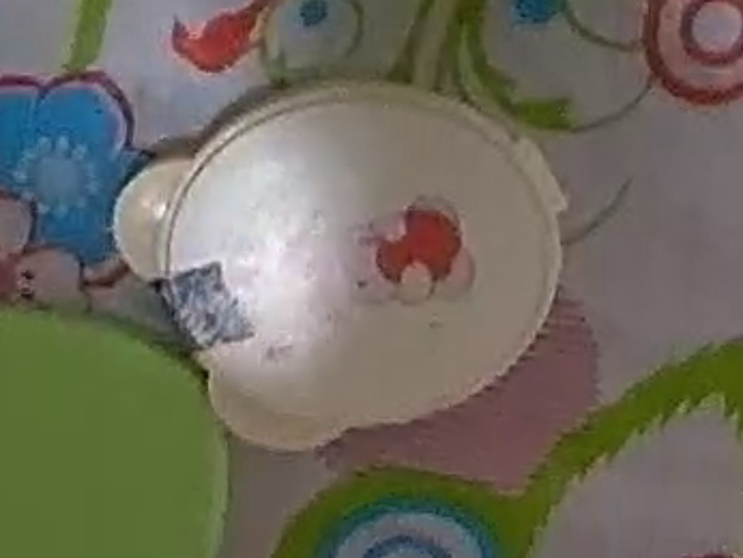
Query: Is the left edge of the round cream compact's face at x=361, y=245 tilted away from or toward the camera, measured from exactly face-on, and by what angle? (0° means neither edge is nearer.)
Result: away by 1 deg
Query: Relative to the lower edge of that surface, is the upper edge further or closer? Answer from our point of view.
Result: closer
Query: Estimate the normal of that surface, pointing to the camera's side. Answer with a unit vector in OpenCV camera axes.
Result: [-0.01, 0.32, -0.95]
